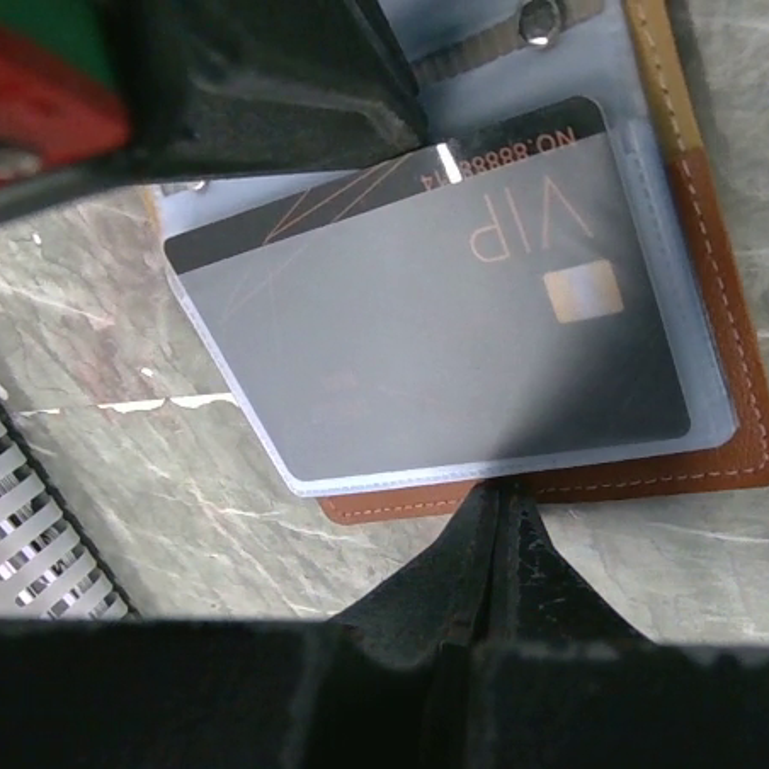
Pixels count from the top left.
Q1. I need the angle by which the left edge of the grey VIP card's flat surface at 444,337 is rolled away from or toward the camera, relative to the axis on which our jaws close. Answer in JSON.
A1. {"direction": "away", "degrees": 17}

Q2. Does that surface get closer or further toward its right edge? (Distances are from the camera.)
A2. closer

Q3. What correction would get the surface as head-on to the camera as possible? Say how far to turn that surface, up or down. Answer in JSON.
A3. {"turn": "up", "degrees": 28}

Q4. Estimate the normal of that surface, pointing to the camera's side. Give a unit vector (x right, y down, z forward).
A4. x=-0.45, y=0.49, z=-0.75

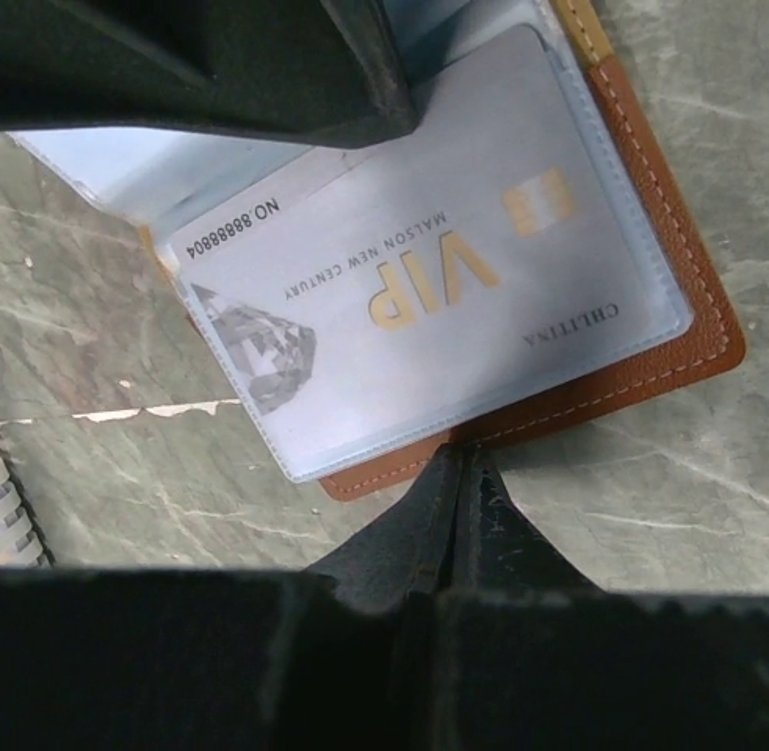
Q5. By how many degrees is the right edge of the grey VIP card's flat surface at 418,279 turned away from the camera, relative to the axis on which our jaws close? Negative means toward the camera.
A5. -12

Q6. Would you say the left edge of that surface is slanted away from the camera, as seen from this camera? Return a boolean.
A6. true

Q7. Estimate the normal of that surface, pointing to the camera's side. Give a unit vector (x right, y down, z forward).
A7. x=-0.35, y=0.42, z=-0.84

